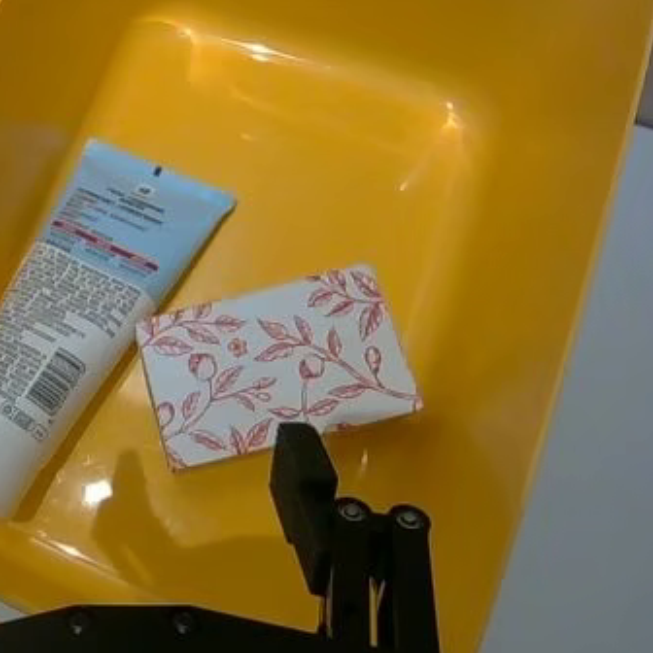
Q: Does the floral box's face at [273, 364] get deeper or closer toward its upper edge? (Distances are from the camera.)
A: Deeper
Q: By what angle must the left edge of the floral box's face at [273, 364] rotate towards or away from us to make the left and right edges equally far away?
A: Turn it away from us by 7°
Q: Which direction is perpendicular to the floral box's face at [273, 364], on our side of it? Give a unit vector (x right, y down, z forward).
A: x=0.19, y=-0.22, z=-0.96
